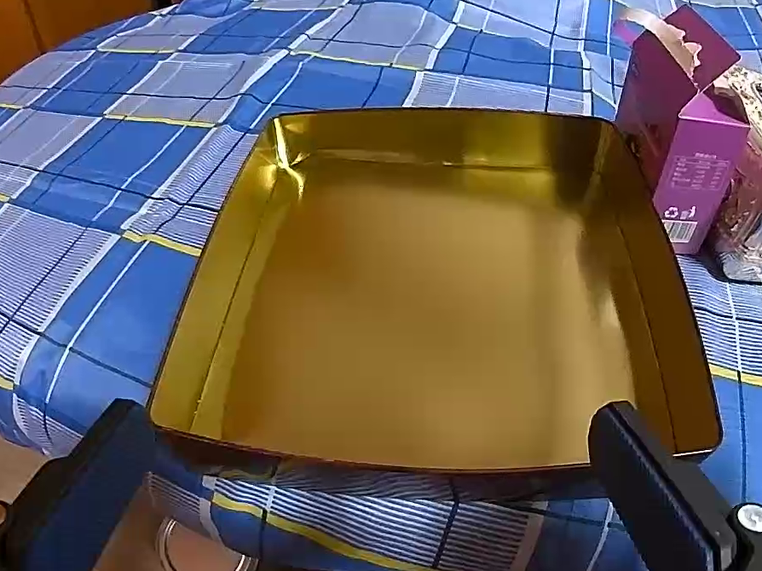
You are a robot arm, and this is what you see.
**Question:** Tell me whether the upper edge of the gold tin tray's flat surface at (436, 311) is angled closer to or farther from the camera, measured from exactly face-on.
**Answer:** farther

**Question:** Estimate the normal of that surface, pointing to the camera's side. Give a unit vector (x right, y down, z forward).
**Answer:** x=-0.06, y=-0.64, z=-0.77

